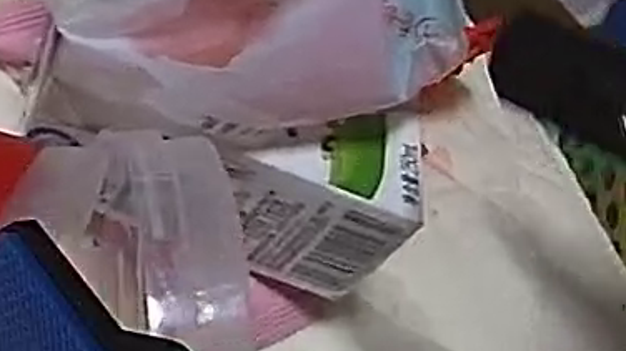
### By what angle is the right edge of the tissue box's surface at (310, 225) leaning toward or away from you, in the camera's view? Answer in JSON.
{"direction": "toward", "degrees": 3}

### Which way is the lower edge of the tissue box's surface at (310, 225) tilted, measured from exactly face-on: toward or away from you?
Away.

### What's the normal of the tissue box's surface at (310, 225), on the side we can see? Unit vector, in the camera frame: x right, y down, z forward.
x=-0.01, y=0.78, z=-0.62

